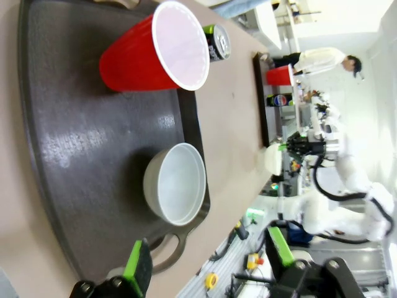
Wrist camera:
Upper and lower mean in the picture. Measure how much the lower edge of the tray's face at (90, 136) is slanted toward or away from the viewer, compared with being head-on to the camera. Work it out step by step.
Normal (right, down, forward): x=0.86, y=-0.02, z=-0.52
Result: toward the viewer by 4 degrees
